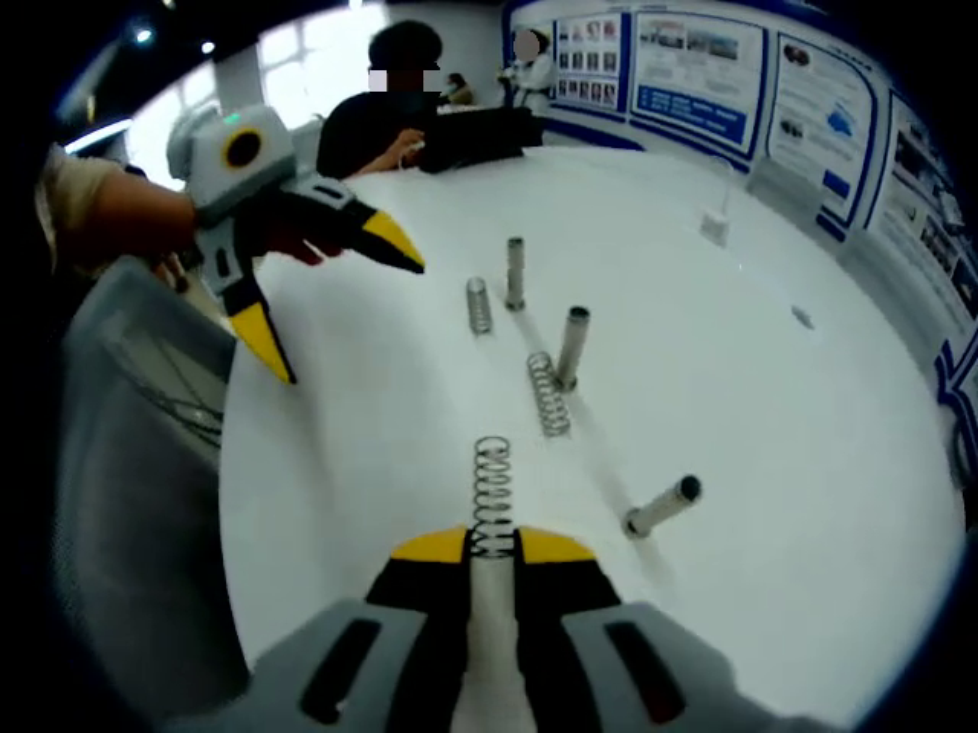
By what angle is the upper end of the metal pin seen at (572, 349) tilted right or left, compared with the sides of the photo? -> 13° right.
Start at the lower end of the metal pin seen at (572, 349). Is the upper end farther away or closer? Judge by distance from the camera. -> Closer.
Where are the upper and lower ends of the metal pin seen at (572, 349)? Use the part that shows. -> (581, 306) and (562, 391)
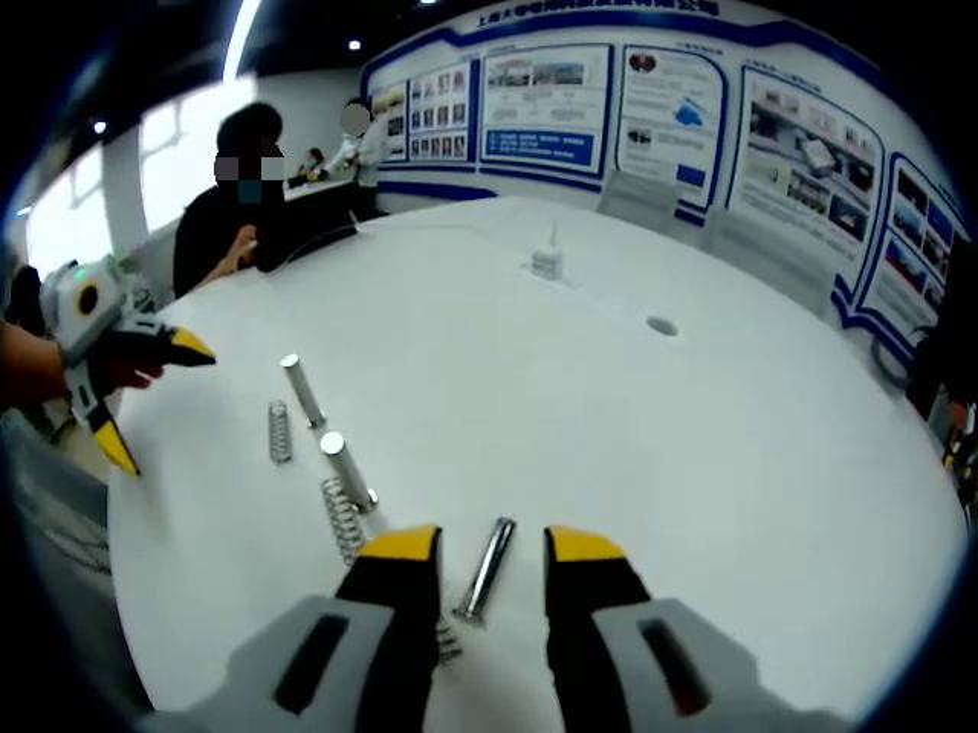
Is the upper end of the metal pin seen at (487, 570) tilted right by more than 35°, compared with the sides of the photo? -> No.
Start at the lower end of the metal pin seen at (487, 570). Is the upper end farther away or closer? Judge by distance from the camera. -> Farther away.
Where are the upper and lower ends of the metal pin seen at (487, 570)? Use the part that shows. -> (507, 518) and (466, 622)
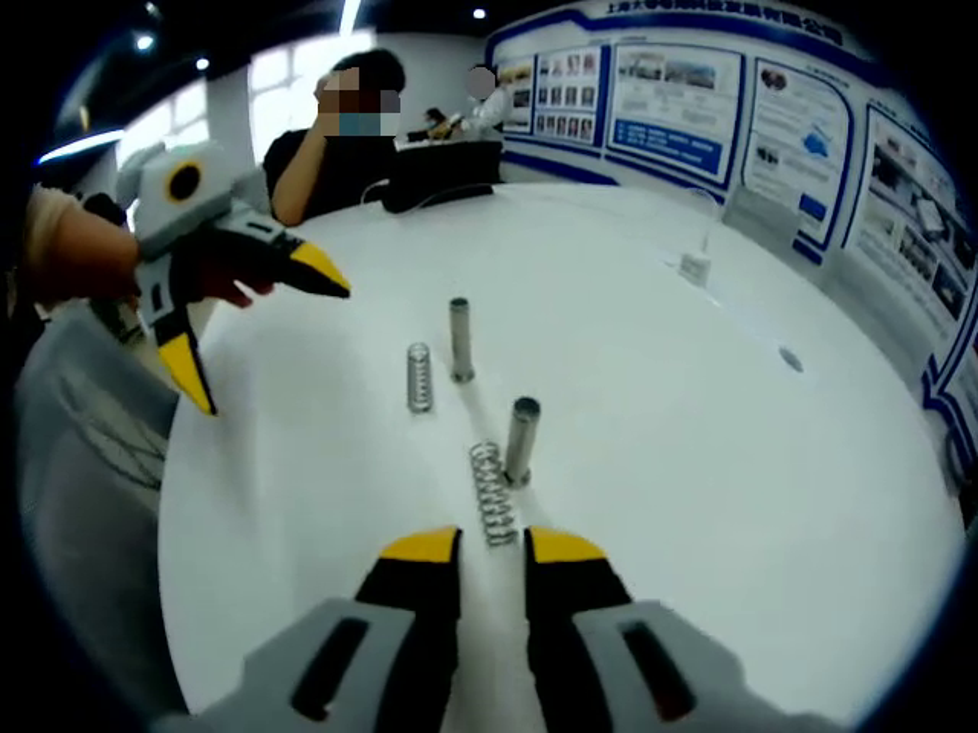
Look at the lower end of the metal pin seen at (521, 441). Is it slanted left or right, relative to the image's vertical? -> Left.
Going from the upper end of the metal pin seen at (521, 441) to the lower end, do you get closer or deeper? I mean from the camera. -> Deeper.
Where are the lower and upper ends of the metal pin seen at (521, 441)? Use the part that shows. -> (513, 485) and (528, 397)
